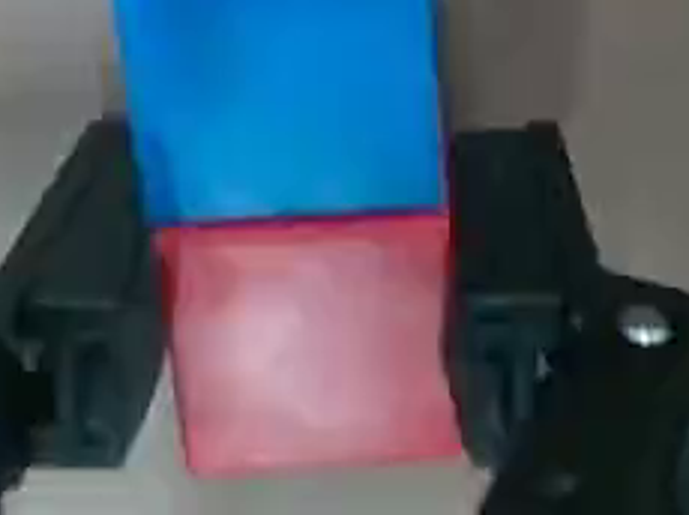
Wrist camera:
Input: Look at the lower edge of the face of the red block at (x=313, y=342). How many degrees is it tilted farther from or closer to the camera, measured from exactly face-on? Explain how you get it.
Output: Normal (right, down, forward): x=-0.04, y=0.48, z=-0.88
Result: 32° farther.
